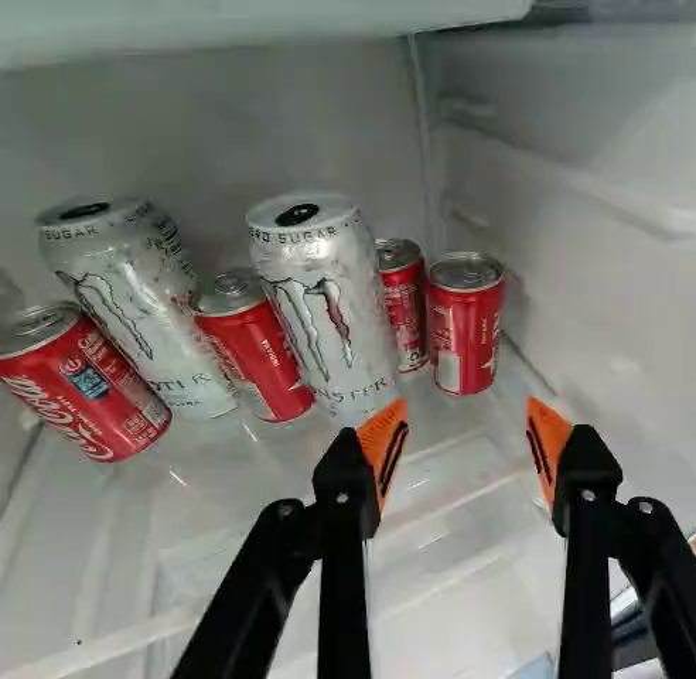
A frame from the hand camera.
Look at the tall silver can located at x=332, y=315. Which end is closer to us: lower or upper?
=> upper
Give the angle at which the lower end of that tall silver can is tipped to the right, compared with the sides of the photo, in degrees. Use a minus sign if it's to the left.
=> 18
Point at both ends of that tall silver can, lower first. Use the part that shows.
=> x=367, y=423 and x=292, y=192
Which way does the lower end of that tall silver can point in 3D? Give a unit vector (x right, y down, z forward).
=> [0.23, 0.81, 0.54]
